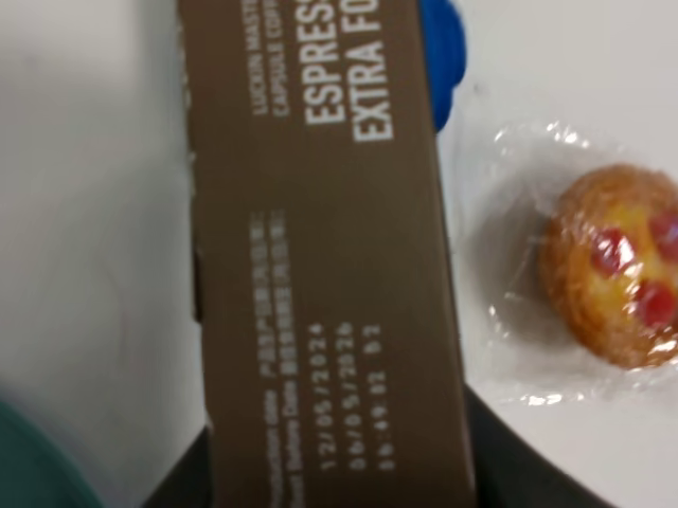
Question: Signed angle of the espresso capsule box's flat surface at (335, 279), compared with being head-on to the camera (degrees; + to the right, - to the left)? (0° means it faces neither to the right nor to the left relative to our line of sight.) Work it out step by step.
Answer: Normal (right, down, forward): (0.00, -0.07, -1.00)
Result: -1

